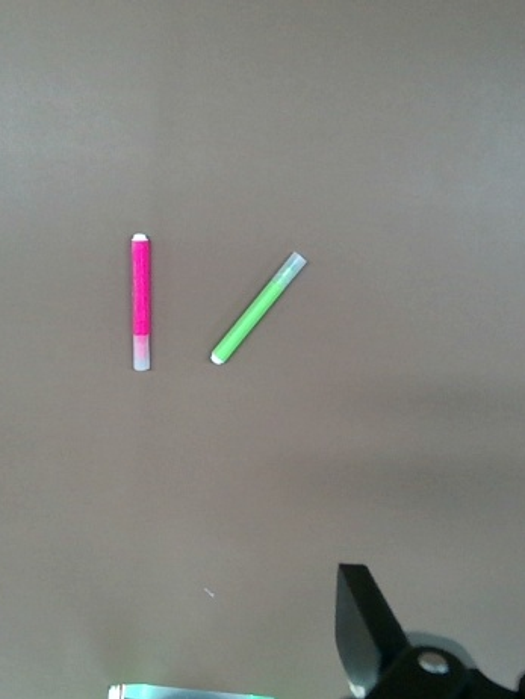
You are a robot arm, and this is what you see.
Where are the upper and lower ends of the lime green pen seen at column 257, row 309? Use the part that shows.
column 301, row 256 and column 213, row 362
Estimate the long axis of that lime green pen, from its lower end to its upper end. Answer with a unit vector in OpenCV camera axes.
[0.64, -0.76, -0.12]
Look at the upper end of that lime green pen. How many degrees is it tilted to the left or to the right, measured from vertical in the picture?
Right by 40°.
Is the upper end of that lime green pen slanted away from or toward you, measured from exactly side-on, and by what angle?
Toward by 4°.
